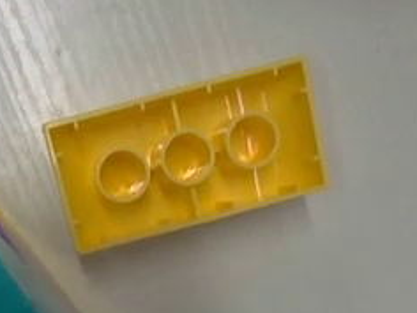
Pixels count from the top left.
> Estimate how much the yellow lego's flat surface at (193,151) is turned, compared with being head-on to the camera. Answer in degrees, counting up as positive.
5
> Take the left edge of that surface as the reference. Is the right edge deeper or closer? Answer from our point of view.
deeper
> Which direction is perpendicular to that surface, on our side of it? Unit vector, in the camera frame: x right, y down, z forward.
x=0.20, y=-0.08, z=-0.98
